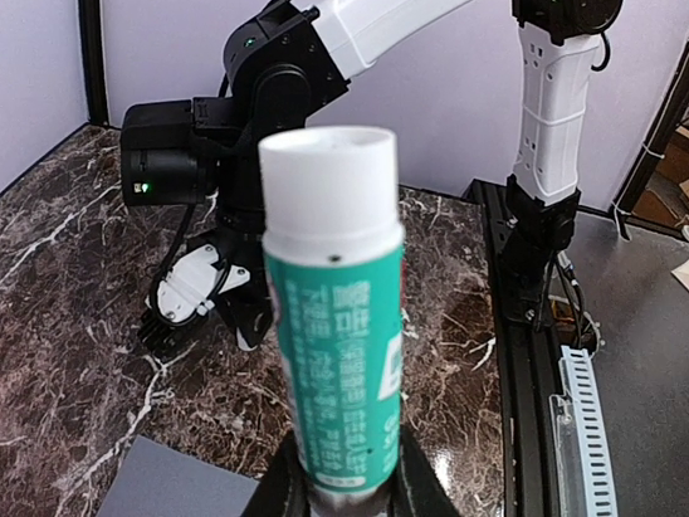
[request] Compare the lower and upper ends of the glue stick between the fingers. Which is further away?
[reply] The lower end
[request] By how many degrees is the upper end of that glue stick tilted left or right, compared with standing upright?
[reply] 16° left
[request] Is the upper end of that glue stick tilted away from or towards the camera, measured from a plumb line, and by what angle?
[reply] 16° away from the camera
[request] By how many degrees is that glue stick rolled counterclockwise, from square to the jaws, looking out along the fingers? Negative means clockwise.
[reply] 2
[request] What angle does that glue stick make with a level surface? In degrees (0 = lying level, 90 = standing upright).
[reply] 68°
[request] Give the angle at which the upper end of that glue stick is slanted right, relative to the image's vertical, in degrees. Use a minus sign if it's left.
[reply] -5
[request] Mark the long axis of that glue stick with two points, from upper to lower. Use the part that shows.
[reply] column 323, row 127 and column 354, row 513
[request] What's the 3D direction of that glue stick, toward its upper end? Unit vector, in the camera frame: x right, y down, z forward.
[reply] x=-0.06, y=-0.90, z=-0.42
